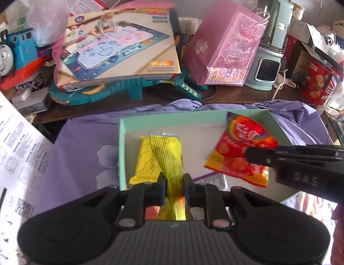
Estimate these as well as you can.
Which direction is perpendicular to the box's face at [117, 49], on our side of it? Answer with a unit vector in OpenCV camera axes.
x=0.28, y=-0.02, z=-0.96

